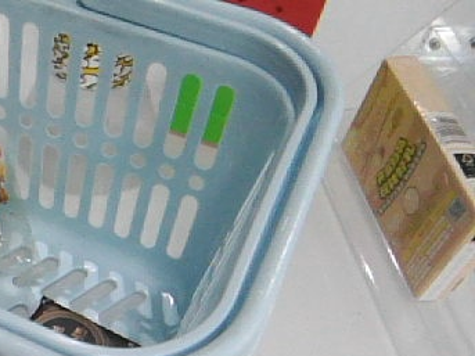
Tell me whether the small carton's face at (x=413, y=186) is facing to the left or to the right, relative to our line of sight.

Left.

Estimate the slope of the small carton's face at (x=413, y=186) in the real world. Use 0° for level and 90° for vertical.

90 degrees.

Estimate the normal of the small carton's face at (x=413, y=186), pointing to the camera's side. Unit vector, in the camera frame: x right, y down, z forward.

x=-0.93, y=0.01, z=-0.36

